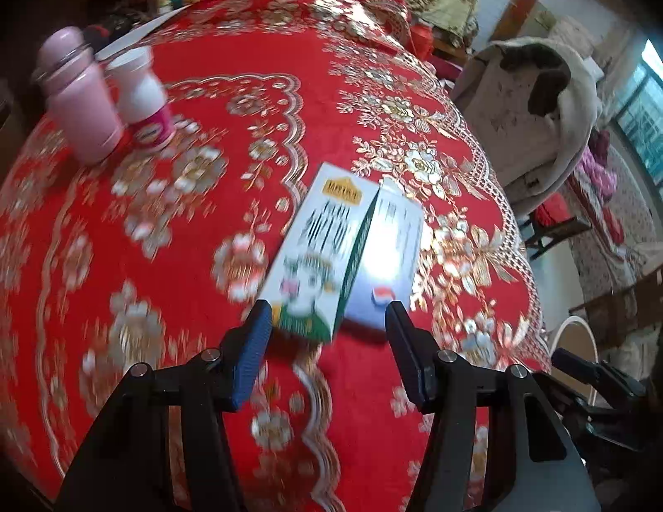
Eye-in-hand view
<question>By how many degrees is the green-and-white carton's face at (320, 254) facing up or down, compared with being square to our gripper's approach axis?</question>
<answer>39 deg up.</answer>
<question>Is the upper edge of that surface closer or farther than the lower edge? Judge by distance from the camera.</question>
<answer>Farther.</answer>
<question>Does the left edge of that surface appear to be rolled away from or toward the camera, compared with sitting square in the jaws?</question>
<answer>Toward.</answer>
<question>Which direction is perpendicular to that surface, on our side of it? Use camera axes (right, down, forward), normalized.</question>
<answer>[0.20, -0.36, -0.91]</answer>
